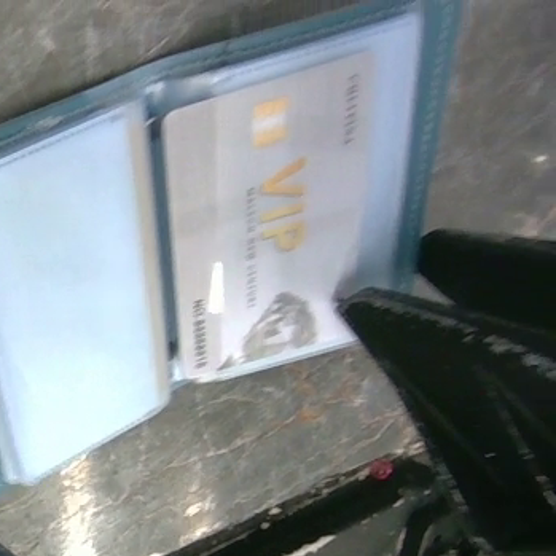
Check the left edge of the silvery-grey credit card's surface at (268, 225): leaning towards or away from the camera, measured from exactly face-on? towards the camera
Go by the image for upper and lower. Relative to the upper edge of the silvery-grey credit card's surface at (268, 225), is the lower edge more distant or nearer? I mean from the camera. more distant
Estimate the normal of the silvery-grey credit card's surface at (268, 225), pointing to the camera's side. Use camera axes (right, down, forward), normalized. (0.51, 0.41, -0.76)
